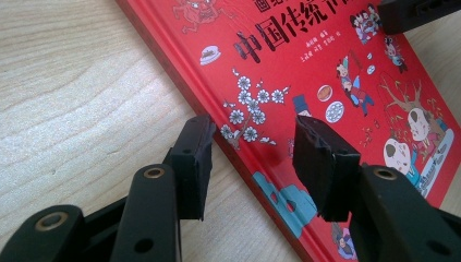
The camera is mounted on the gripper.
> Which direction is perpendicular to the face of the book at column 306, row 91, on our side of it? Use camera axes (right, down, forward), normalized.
(0.39, -0.18, -0.90)
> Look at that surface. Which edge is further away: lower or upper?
The upper edge.
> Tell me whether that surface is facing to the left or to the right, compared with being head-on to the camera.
To the right.
